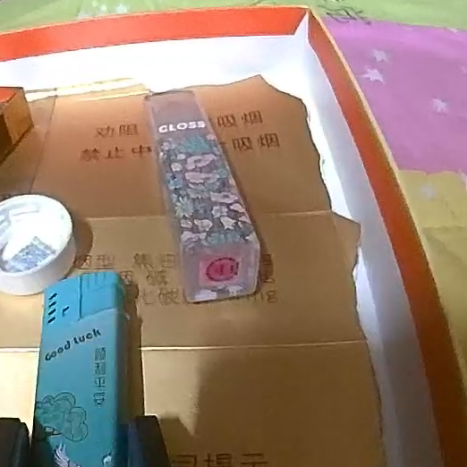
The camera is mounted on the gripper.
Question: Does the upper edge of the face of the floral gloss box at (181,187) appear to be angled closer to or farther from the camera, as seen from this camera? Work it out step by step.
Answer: Normal (right, down, forward): (0.01, -0.71, -0.70)
Result: Farther

